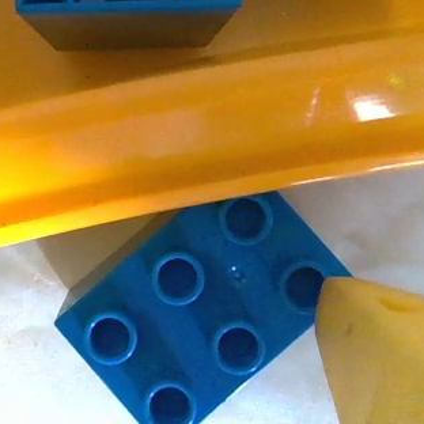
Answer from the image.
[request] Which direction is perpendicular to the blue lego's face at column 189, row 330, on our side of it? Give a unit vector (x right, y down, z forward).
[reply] x=0.11, y=0.09, z=-0.99
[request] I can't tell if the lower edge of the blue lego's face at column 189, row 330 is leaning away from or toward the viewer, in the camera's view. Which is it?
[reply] away
